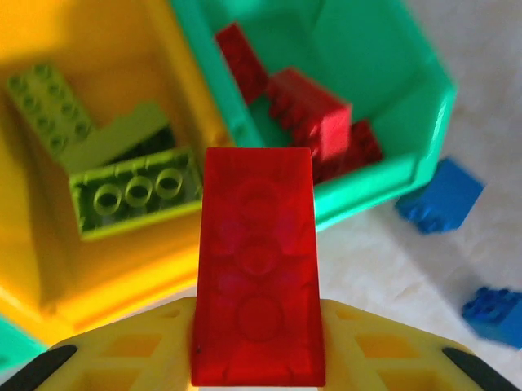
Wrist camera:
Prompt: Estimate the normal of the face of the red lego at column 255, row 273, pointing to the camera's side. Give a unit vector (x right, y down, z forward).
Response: x=0.04, y=-0.35, z=-0.94

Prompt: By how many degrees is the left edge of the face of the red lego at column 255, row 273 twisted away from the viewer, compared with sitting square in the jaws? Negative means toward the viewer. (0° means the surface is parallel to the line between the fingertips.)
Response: -1

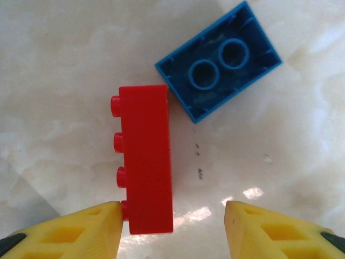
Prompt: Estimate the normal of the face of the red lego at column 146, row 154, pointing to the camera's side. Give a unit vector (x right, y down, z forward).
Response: x=0.02, y=0.10, z=-0.99

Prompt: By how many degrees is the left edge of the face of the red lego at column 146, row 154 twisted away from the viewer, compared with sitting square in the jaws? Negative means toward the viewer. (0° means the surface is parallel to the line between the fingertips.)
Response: -1

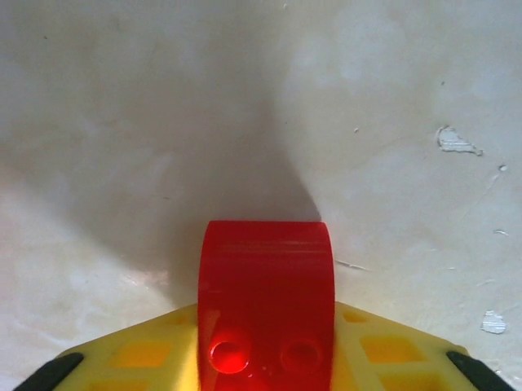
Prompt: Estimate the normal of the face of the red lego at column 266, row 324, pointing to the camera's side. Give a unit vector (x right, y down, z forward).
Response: x=-0.03, y=-0.04, z=-1.00

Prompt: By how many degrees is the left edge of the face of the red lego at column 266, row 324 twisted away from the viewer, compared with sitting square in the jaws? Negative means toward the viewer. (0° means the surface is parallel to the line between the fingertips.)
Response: 2

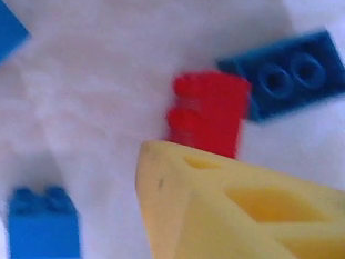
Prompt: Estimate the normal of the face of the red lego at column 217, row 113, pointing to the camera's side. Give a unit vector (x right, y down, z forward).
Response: x=0.32, y=0.08, z=-0.94

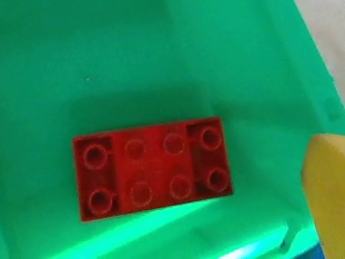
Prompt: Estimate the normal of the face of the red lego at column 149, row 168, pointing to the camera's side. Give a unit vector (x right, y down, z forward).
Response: x=0.29, y=-0.02, z=-0.96

